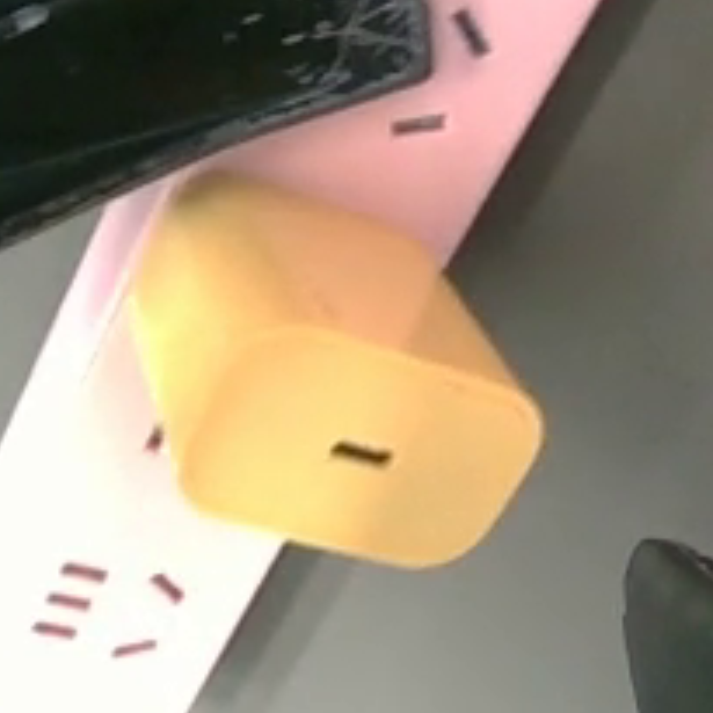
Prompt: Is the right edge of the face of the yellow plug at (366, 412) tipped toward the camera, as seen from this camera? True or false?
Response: False.

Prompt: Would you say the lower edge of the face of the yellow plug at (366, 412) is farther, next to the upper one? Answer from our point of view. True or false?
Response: True.

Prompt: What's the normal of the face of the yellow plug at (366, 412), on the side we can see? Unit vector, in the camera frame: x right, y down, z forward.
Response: [0.18, 0.47, -0.86]

